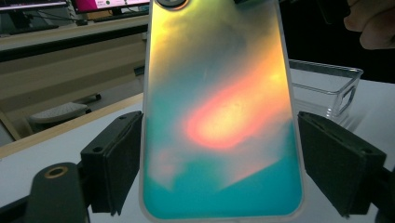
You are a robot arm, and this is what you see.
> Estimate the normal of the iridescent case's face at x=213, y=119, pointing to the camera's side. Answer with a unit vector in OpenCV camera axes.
(-0.04, -0.21, -0.98)
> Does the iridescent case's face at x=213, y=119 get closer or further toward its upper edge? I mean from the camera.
further
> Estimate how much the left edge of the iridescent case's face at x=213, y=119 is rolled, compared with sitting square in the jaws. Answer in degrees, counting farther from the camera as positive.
2
